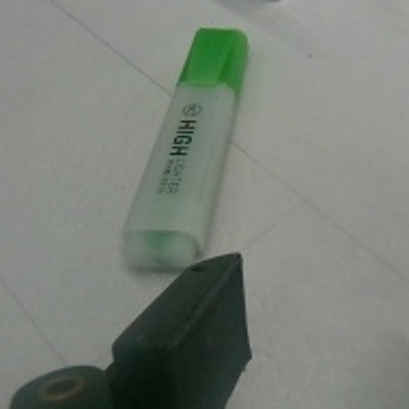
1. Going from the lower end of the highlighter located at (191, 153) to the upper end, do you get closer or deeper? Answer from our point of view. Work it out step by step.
Ends: upper (230, 27); lower (154, 274)
Axis, lower to upper (right, down, forward): [0.21, -0.77, 0.60]
Result: Deeper
